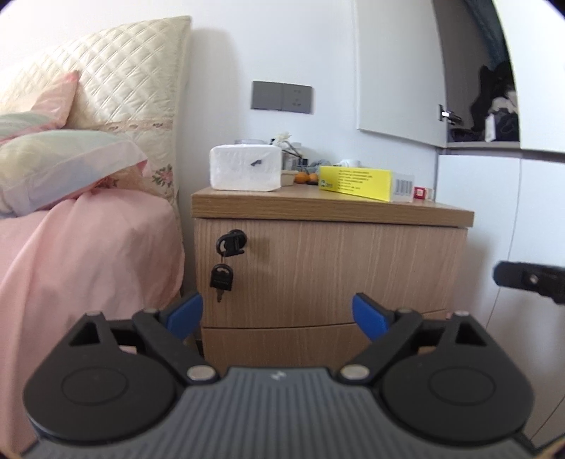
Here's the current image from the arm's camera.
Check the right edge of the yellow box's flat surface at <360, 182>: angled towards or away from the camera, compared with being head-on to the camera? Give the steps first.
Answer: Normal (right, down, forward): [-0.89, 0.03, -0.45]
Result: Towards
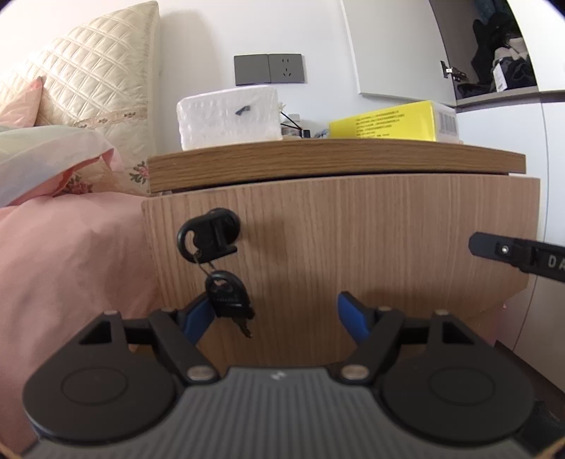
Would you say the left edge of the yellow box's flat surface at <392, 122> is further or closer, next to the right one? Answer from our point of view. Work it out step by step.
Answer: Normal (right, down, forward): [-0.89, 0.16, -0.42]
Result: Further
